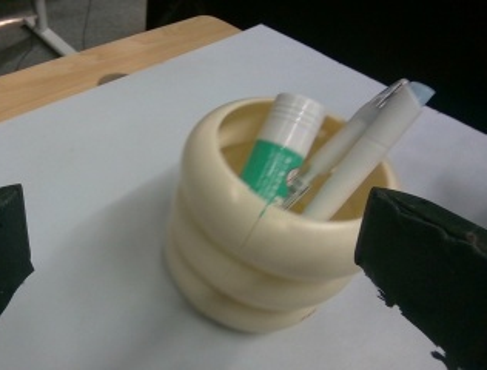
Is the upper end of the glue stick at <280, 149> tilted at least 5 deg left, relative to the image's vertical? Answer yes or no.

no

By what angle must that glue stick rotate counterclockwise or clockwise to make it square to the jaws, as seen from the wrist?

turn it 24 deg counterclockwise

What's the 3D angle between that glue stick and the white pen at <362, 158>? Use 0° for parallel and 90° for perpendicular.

15 deg

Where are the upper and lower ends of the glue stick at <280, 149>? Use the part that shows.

<304, 96> and <258, 199>

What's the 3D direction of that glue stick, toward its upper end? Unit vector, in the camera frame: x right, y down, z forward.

x=0.40, y=-0.92, z=0.05

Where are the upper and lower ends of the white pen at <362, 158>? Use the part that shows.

<423, 85> and <311, 220>

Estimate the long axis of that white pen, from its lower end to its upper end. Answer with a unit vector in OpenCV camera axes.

x=0.59, y=-0.81, z=-0.09

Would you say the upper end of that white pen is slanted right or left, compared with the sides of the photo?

right

